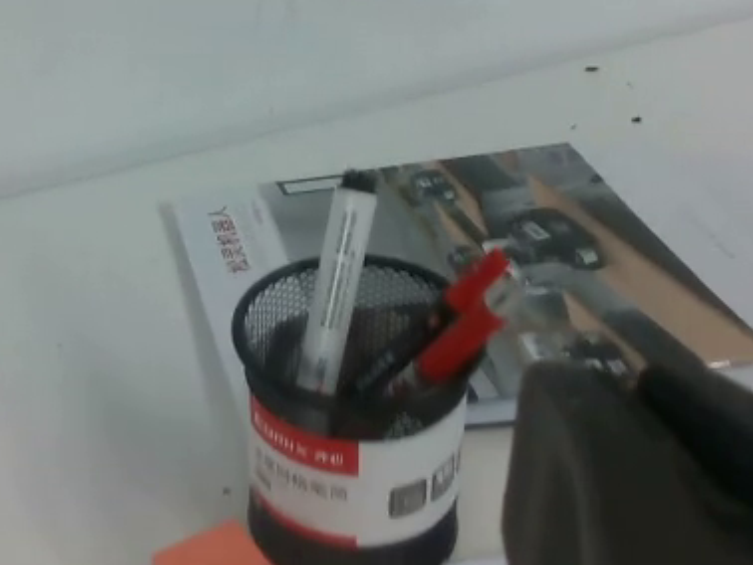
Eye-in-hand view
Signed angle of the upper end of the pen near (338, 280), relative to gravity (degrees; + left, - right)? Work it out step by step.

Ends: upper (363, 170); lower (312, 390)
Axis, lower to upper (right, down, forward): x=0.23, y=-0.97, z=-0.04
Up: x=0.01, y=-0.81, z=-0.58
Result: -16

